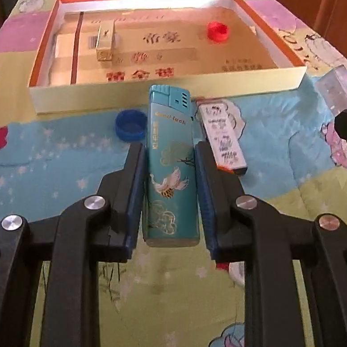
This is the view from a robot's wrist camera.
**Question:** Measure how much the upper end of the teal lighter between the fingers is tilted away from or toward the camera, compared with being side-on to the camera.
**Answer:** away by 21 degrees

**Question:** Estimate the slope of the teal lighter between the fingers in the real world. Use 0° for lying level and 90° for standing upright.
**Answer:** 14 degrees

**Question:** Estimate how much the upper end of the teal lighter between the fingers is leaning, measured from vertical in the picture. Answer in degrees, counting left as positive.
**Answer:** 2

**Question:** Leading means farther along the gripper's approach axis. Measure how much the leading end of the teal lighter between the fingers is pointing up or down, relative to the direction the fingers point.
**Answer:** up by 37 degrees

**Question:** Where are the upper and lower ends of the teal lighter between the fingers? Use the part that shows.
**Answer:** x=169, y=85 and x=175, y=246

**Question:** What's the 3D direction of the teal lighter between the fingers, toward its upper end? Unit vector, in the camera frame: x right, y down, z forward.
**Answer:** (-0.03, -0.95, 0.31)

